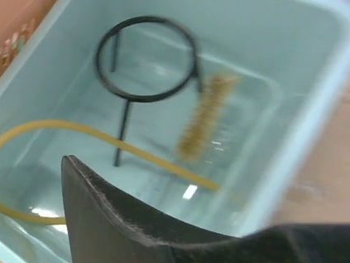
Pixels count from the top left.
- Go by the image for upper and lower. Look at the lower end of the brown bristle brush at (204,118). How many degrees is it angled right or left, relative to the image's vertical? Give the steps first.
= Ends: lower (184,161); upper (224,72)
Result: 24° left.
